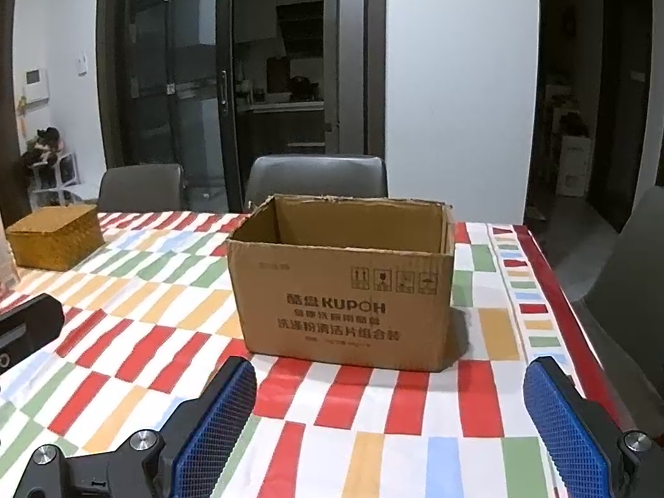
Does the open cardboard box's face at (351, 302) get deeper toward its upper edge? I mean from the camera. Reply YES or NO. NO
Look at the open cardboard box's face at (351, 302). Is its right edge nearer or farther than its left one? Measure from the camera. Nearer
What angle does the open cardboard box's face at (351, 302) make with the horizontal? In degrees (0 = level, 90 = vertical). 89°
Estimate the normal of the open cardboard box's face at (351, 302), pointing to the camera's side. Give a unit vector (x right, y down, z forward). x=-0.25, y=0.45, z=-0.85
